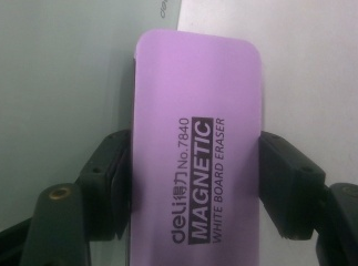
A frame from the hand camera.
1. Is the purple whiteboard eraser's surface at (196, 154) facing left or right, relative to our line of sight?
Right
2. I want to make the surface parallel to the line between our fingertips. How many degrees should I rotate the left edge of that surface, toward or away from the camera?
Turn it away from the camera by 11°
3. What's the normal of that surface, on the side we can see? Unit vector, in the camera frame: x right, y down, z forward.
x=0.23, y=-0.06, z=-0.97
